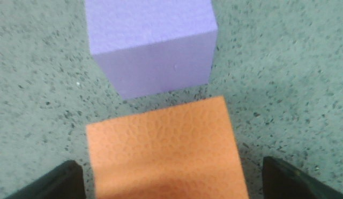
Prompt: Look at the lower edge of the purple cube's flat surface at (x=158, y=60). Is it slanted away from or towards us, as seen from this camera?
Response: Away

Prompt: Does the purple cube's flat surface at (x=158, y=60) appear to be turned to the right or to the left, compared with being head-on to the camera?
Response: Right

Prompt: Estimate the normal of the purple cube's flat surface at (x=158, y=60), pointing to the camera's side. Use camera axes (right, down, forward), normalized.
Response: [0.17, 0.91, -0.37]

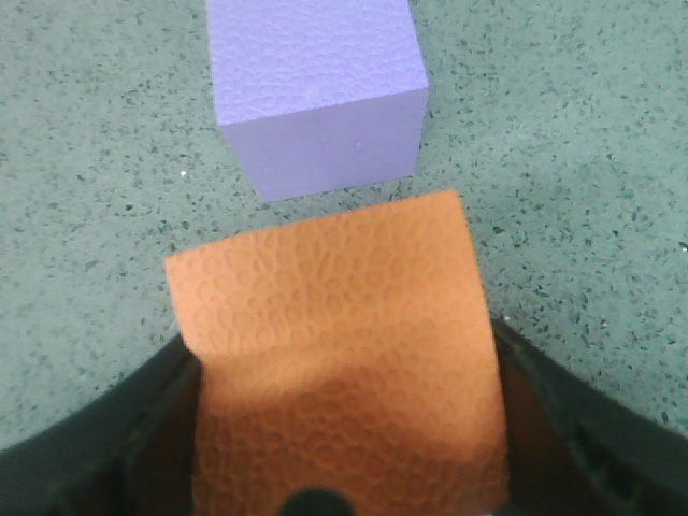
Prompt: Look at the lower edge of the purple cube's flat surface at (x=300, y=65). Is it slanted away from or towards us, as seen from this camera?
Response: Towards

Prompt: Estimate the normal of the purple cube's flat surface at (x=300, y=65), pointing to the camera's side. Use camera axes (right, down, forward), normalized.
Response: [-0.07, -0.29, -0.95]

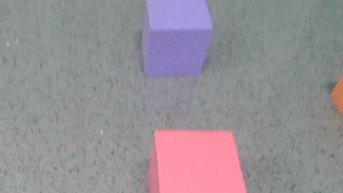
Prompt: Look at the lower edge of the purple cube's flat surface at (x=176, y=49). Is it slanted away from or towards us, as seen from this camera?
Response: Away

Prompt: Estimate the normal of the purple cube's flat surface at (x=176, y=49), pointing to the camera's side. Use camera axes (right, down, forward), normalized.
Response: [0.12, 0.70, -0.70]

